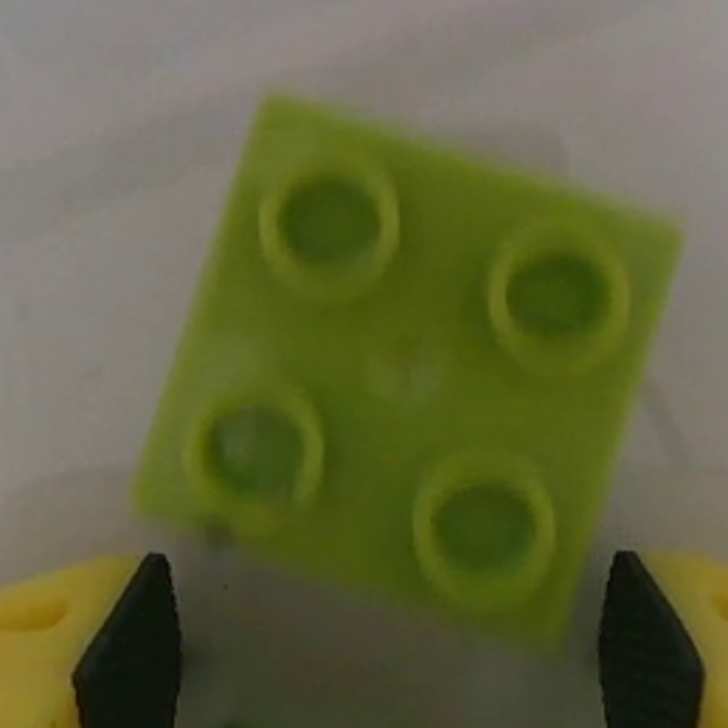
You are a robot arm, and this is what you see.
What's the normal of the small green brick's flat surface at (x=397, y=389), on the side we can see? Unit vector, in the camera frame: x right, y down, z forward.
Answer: x=-0.06, y=0.09, z=-0.99
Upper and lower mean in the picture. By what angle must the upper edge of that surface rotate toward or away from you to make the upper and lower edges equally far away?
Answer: Turn it away from me by 7 degrees.
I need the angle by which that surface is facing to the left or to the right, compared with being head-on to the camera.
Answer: To the left by 2 degrees.
